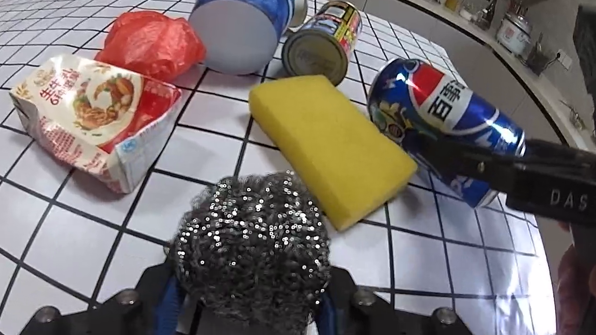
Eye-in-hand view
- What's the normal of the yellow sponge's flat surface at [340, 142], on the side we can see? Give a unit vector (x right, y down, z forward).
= (0.23, -0.59, -0.77)
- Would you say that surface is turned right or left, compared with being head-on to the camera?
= Right.
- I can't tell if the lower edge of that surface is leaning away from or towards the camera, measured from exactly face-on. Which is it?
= Towards.
